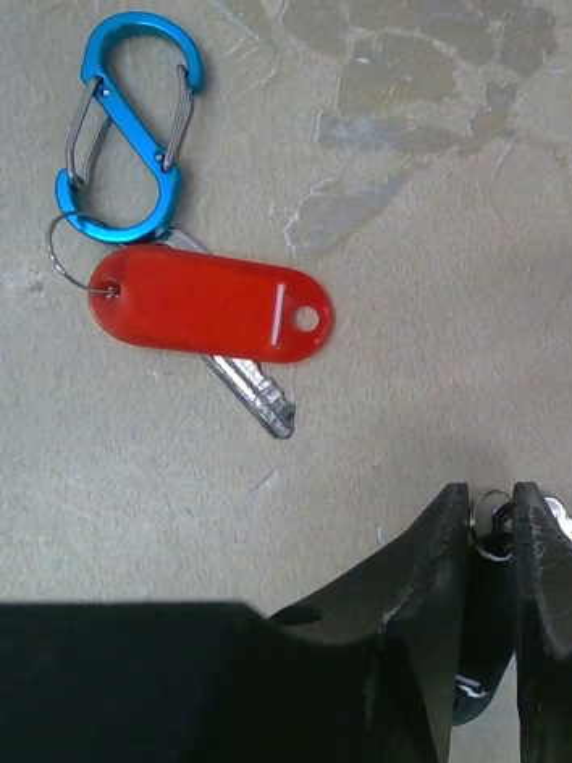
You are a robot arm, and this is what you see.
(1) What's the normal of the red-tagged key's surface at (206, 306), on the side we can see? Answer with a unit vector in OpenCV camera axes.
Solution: [0.02, -0.05, -1.00]
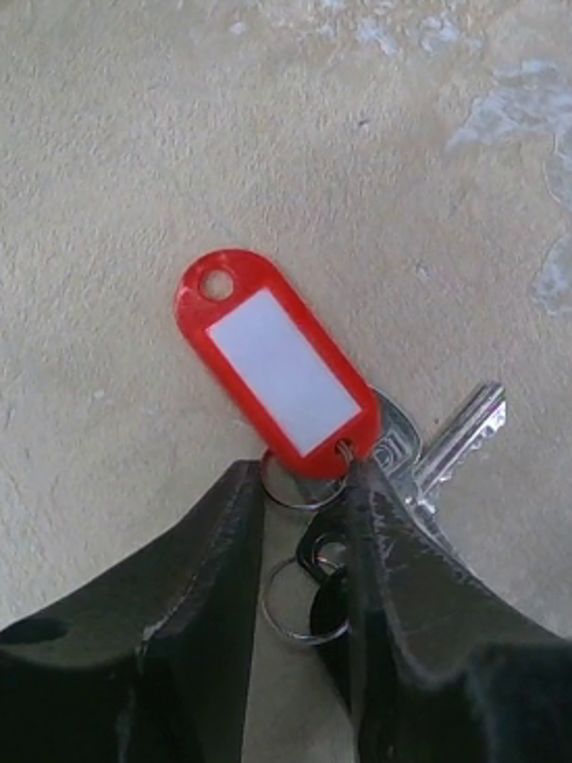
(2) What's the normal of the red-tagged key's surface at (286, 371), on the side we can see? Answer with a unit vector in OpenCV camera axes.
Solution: [0.04, -0.15, -0.99]
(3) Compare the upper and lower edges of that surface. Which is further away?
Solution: The upper edge
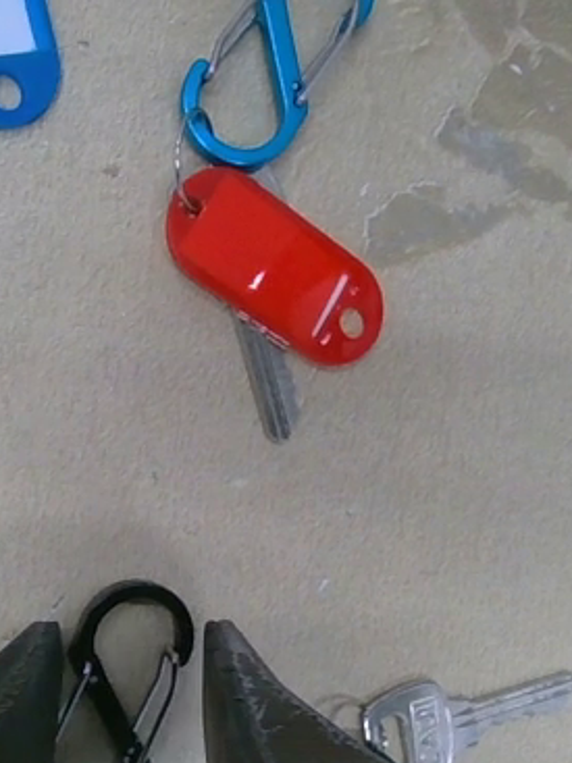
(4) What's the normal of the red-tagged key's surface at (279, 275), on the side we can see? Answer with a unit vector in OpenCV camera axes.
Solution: [0.42, 0.02, -0.91]
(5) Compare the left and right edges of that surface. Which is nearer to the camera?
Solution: The left edge
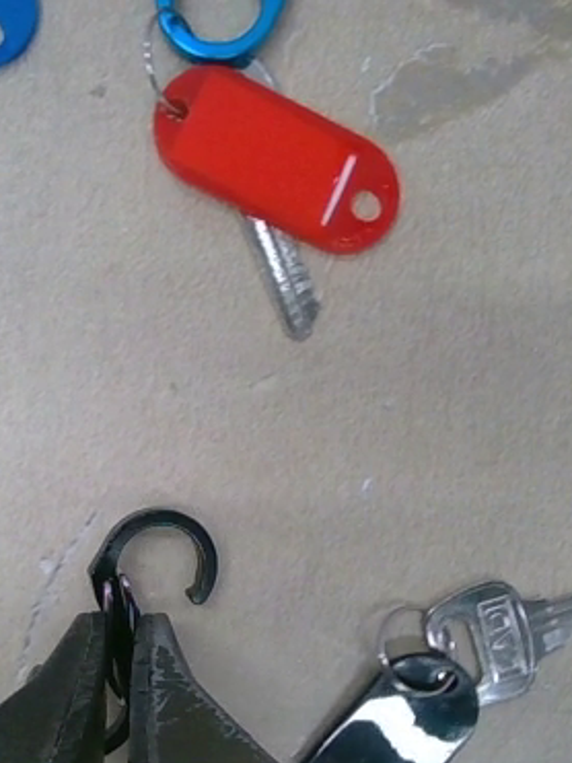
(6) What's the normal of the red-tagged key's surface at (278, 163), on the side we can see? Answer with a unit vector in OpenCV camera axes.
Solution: [0.24, -0.01, -0.97]
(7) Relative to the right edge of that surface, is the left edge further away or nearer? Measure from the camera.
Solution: Nearer
